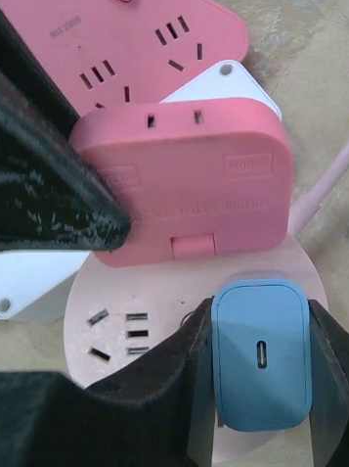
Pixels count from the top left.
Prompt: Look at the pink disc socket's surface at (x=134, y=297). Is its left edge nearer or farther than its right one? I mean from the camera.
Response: farther

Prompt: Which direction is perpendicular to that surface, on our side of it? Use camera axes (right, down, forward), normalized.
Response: (-0.15, -0.07, -0.99)

